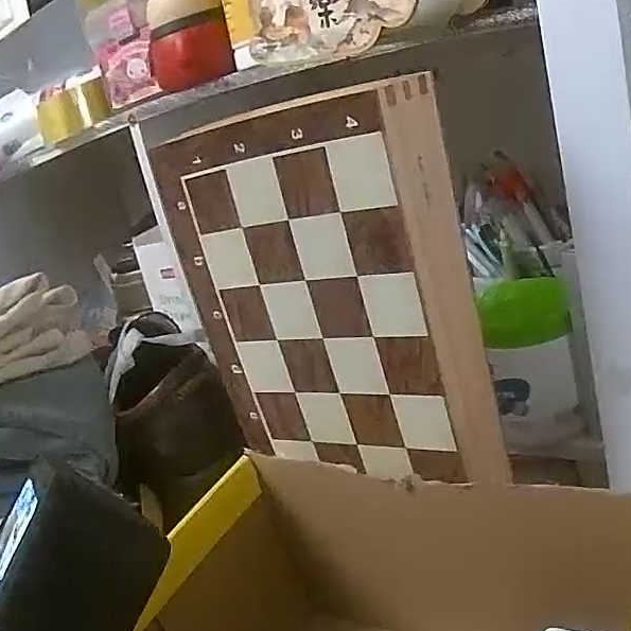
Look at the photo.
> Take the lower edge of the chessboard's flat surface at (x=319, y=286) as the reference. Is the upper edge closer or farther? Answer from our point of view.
closer
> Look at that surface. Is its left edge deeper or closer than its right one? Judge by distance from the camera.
deeper
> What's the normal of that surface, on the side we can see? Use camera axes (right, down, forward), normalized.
[-0.58, 0.43, -0.70]
